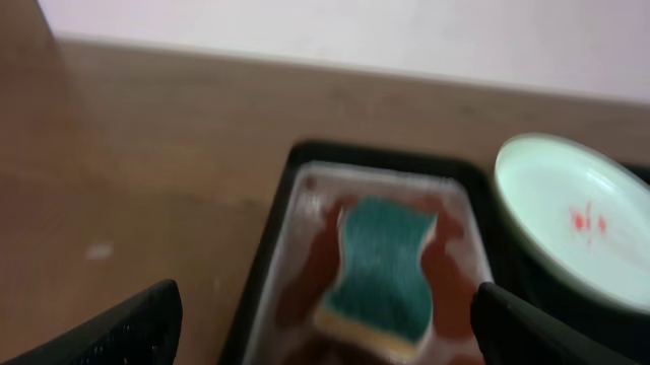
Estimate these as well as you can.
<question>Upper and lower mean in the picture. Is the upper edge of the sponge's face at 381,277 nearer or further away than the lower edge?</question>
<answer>Further away.</answer>
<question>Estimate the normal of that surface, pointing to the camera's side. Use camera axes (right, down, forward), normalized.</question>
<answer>(0.05, -0.75, -0.66)</answer>
